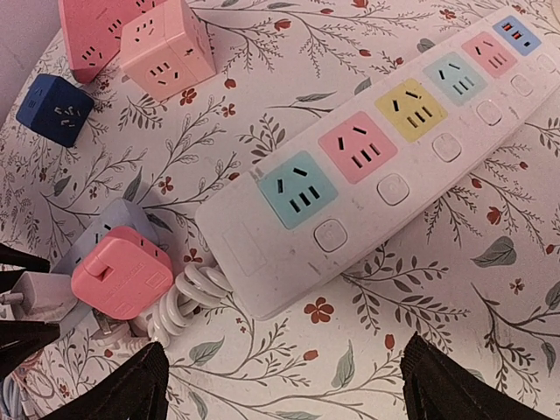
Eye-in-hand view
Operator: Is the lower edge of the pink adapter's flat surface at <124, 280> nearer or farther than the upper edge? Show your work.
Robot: Normal (right, down, forward): [0.38, 0.48, -0.79]
Result: farther
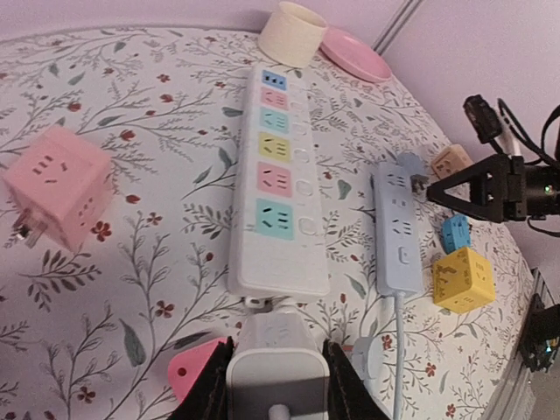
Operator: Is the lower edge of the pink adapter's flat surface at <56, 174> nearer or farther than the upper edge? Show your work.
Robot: Normal (right, down, forward): [0.43, -0.49, -0.76]
Result: nearer
